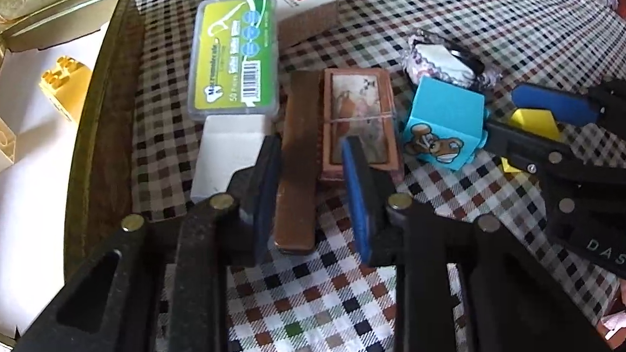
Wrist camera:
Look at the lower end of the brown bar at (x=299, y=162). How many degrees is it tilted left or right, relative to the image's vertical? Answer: left by 4 degrees
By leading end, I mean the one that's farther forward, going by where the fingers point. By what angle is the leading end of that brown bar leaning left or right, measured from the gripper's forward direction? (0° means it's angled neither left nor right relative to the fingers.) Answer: right by 3 degrees
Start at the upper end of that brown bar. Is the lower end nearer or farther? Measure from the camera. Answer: nearer
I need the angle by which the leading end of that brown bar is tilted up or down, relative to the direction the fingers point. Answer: up by 30 degrees
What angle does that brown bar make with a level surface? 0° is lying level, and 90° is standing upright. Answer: 1 degree
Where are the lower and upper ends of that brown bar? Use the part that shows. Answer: (x=293, y=253) and (x=306, y=69)
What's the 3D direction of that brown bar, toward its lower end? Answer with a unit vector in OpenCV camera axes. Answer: x=-0.04, y=0.91, z=-0.41
